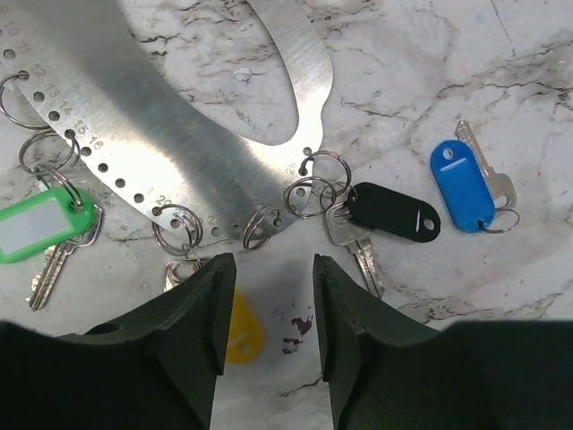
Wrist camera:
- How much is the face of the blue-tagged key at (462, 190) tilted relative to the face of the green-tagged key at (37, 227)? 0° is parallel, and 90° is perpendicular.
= 10°
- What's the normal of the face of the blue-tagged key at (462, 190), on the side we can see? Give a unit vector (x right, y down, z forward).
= x=-0.01, y=0.02, z=-1.00
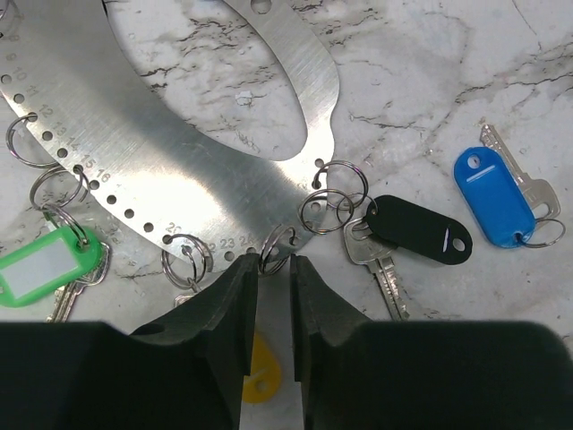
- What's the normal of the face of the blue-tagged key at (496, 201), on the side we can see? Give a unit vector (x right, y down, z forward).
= x=-0.11, y=-0.04, z=-0.99
